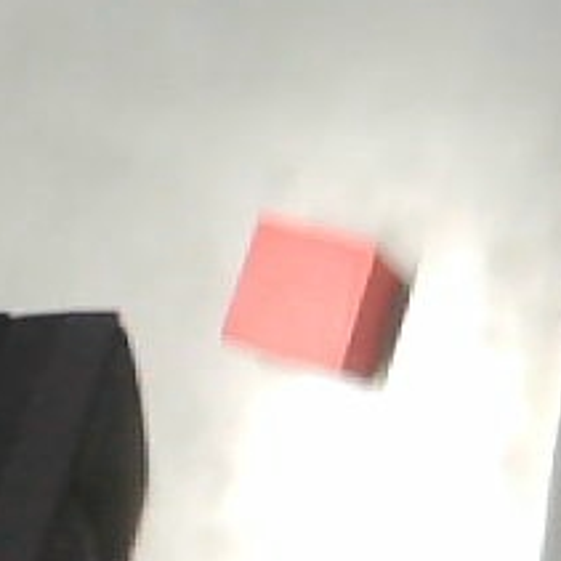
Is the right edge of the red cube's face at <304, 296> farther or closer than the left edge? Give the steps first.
Normal (right, down, forward): (-0.26, -0.21, -0.94)
Result: closer

